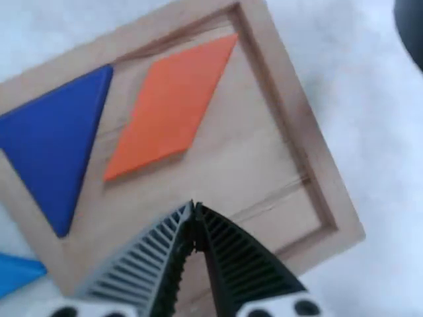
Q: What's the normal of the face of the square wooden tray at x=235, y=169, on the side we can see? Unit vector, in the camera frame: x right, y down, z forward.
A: (0.08, 0.13, -0.99)
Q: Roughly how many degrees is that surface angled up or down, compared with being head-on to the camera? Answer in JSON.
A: {"direction": "down", "degrees": 10}
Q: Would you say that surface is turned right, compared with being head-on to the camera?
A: yes
